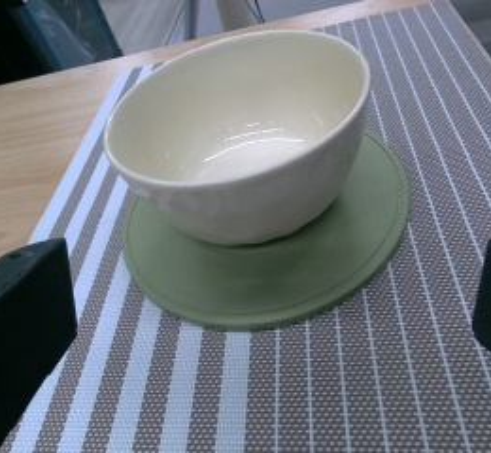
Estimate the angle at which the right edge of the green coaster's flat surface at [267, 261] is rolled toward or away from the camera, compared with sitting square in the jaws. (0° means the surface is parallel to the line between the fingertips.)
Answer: Toward by 15°
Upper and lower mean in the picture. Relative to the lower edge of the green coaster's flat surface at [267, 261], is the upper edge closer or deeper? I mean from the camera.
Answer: Deeper
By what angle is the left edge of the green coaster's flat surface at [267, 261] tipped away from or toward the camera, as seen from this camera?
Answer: Away by 14°
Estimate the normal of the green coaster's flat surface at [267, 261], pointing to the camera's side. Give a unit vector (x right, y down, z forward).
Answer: x=-0.23, y=-0.65, z=-0.72
